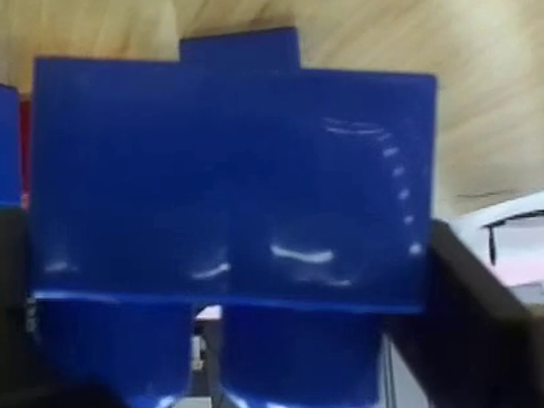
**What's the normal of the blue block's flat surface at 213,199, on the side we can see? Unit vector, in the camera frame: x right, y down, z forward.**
(0.25, -0.05, -0.97)

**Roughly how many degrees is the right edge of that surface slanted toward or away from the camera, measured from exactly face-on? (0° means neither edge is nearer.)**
Away by 11°

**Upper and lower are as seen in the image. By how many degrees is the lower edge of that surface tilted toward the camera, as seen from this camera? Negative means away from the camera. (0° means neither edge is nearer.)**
3

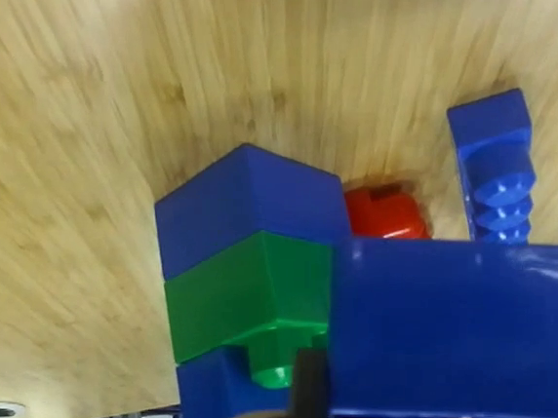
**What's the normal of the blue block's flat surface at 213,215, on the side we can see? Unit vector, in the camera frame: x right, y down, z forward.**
(-0.68, -0.18, -0.71)

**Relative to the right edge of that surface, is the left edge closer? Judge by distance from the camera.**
No

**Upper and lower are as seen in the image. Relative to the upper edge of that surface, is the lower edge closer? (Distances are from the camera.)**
Yes

